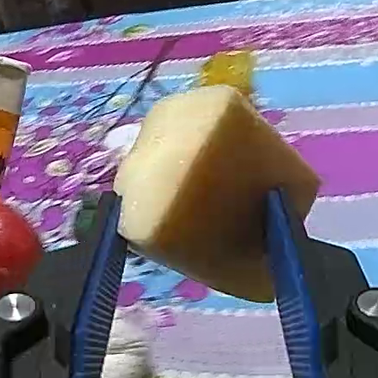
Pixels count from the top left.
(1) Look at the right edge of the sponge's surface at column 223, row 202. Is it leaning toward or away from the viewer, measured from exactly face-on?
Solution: away
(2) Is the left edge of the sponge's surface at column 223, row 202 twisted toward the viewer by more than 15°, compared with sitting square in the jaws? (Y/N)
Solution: Y
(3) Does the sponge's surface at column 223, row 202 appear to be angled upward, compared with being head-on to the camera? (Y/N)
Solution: N
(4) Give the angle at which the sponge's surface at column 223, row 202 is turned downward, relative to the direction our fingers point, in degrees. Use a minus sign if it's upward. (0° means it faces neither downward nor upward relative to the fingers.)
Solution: -11
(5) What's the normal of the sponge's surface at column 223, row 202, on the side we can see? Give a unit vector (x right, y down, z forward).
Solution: (0.52, 0.23, -0.82)
